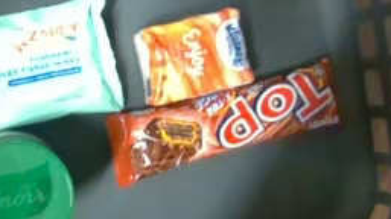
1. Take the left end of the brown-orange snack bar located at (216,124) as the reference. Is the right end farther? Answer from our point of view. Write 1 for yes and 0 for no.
1
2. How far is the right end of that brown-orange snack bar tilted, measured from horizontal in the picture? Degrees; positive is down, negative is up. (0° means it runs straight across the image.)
-16
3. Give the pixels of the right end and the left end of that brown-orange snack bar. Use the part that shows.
(338,90) and (109,154)
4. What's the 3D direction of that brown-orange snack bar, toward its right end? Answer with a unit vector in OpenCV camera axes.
(0.90, -0.26, 0.35)
